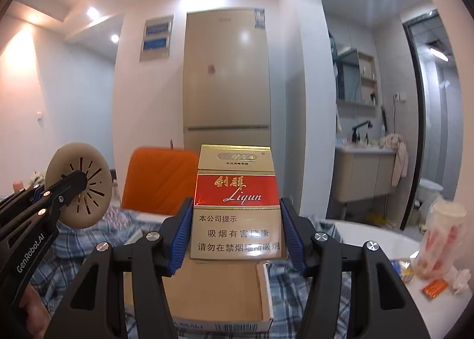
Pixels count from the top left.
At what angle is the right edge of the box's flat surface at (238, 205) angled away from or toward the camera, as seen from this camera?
2° away.
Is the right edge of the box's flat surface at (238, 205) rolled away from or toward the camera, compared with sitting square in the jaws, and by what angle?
2° away.
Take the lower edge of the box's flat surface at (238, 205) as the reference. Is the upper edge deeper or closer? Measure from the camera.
Deeper.
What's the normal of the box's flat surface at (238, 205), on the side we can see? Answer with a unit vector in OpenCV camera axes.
(0.03, -0.52, -0.85)
